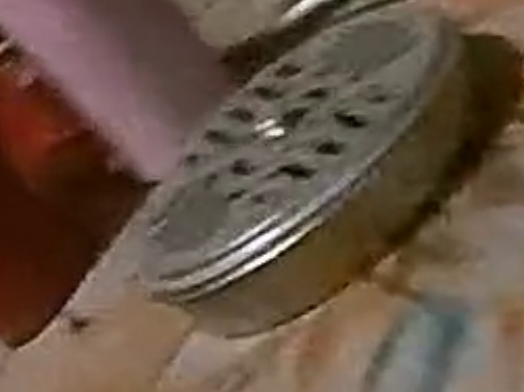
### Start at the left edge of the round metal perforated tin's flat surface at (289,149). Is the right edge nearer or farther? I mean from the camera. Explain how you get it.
Normal (right, down, forward): (-0.61, -0.68, -0.41)
Result: Nearer

